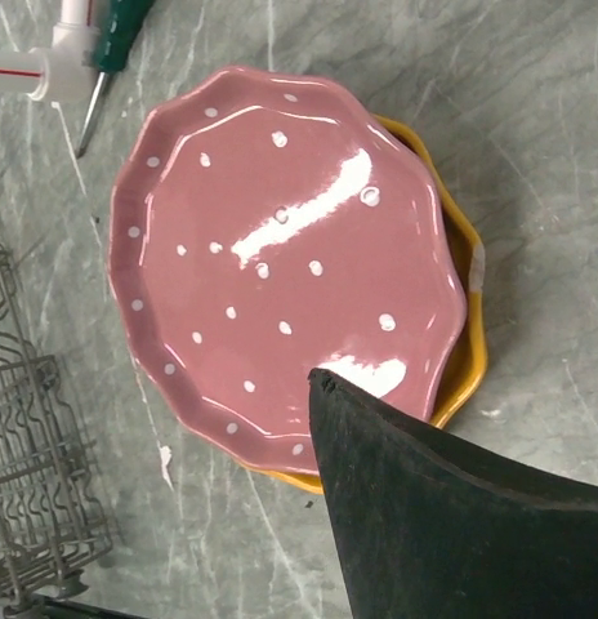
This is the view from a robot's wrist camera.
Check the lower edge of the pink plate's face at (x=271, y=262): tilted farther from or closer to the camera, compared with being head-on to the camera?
Farther from the camera.

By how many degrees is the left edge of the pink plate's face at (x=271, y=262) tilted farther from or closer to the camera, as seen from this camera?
34° farther from the camera.

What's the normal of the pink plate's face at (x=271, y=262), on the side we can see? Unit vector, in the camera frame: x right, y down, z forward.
x=-0.52, y=0.26, z=-0.82

